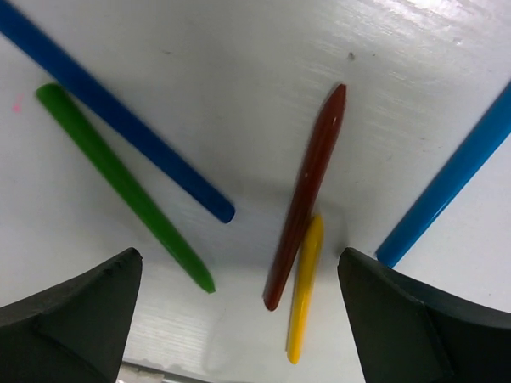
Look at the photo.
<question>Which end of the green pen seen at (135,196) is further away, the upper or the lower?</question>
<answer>the lower end</answer>
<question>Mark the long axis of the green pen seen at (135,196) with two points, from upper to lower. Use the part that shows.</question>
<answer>(42,86) and (215,290)</answer>
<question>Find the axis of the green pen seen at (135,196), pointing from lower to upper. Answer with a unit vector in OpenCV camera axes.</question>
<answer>[-0.43, -0.74, -0.53]</answer>
